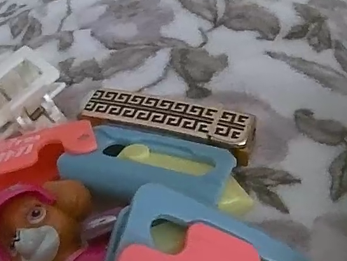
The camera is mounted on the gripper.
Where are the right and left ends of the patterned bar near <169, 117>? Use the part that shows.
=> <254, 139> and <82, 100>
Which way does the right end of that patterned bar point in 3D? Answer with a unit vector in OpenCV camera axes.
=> [0.91, 0.21, -0.37]
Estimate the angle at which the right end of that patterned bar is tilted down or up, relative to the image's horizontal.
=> 13° down
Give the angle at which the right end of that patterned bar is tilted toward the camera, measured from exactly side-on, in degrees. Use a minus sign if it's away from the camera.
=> 24
